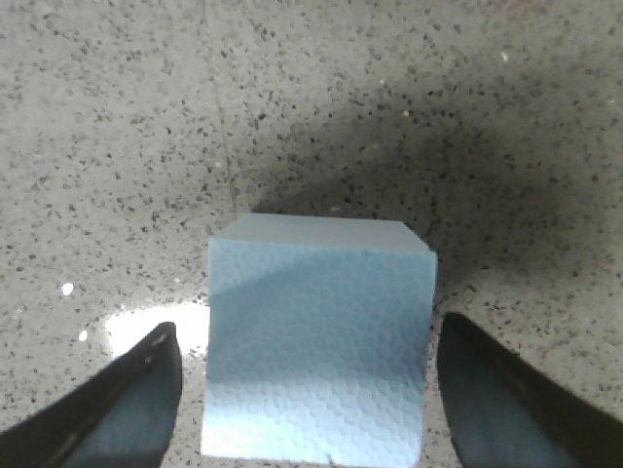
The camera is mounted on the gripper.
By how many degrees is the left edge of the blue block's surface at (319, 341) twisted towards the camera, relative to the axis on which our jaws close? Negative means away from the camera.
-2
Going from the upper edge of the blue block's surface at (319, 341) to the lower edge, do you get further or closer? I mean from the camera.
Further.
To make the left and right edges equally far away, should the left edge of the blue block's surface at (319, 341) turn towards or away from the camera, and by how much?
Turn it towards the camera by 2°.
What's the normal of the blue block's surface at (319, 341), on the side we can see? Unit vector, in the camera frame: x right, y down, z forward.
(-0.04, 0.12, -0.99)
